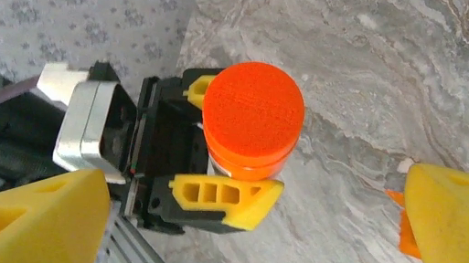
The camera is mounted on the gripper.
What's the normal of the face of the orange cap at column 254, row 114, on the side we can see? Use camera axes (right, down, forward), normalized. x=-0.02, y=-0.29, z=-0.96
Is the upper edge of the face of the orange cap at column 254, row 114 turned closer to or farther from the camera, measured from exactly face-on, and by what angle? 19° farther
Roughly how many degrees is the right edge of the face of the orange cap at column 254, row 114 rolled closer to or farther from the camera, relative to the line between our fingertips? 2° farther
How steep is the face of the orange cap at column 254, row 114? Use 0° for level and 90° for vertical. 48°
